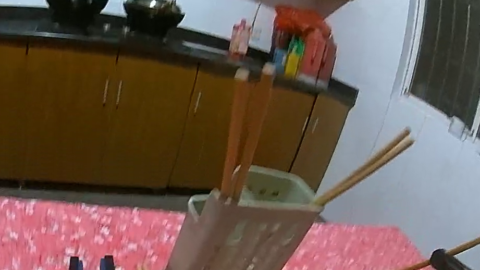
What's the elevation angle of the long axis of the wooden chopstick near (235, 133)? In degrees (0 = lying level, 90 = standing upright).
63°.

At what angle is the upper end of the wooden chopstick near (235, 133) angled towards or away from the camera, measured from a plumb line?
Towards the camera by 26°.

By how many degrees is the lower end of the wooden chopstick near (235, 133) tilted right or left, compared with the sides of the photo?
Left by 9°.

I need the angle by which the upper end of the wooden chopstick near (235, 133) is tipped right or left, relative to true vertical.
Left by 8°.

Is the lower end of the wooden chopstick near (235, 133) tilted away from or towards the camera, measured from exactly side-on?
Away from the camera.

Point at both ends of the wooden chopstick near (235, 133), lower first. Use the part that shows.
(223, 197) and (244, 68)

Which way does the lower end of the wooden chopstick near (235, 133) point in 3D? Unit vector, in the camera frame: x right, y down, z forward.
(-0.15, 0.73, 0.67)

